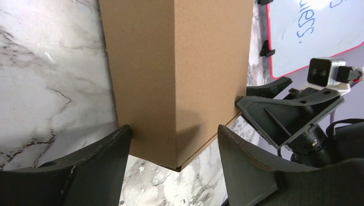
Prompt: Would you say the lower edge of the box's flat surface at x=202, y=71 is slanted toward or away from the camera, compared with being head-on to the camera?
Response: away

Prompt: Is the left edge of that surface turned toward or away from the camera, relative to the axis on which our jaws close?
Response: toward

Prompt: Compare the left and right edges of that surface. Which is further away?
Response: right

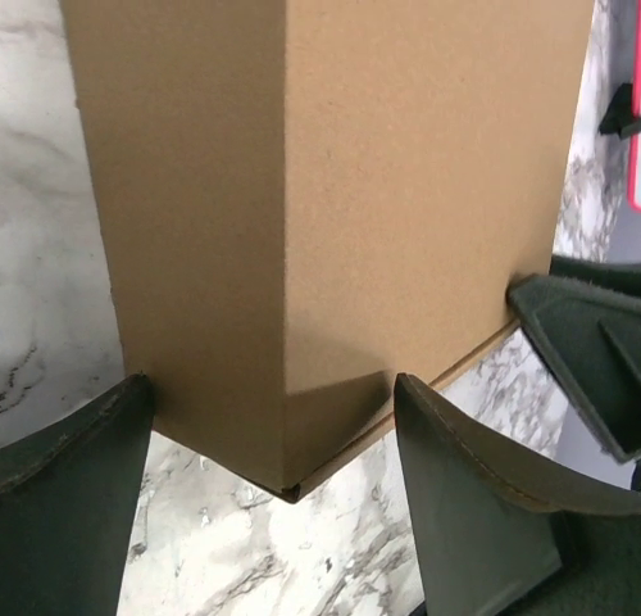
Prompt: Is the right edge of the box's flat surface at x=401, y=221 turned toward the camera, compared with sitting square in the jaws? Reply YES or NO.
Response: NO

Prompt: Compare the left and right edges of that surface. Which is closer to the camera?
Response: left

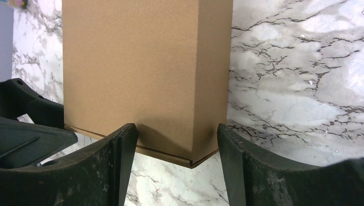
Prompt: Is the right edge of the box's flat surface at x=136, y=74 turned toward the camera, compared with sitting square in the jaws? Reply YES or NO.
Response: YES

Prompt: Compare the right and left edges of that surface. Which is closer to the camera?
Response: right

